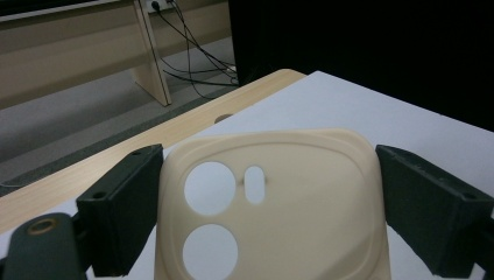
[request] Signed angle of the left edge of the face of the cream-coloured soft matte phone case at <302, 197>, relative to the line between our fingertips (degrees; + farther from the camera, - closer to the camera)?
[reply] 2
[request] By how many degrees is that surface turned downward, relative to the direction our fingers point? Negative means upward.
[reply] -22
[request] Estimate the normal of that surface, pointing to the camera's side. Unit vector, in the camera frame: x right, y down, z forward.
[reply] (-0.04, -0.08, -1.00)
